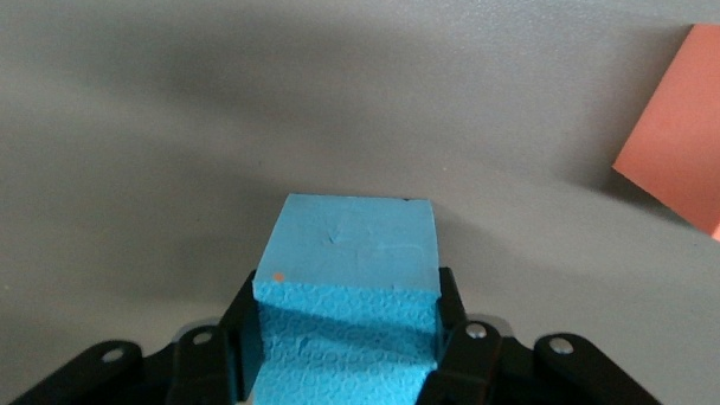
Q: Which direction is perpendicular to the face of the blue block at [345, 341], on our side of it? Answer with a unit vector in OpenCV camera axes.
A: (-0.05, 0.35, -0.93)
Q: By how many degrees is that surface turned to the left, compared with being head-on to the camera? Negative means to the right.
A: 5
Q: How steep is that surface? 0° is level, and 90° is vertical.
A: 4°
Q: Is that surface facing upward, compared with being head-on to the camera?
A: no
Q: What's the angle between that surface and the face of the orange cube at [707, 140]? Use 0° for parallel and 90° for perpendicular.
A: 88°
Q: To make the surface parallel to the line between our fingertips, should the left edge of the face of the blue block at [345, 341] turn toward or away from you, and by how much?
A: turn it toward me by 1°
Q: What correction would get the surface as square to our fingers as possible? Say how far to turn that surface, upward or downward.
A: turn it upward by 4°
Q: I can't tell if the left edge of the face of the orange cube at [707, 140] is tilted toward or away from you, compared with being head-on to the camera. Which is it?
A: away from me
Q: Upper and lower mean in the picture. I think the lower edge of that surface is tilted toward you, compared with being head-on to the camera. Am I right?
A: yes
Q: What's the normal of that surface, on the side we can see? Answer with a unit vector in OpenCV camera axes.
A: (-0.93, -0.35, -0.12)
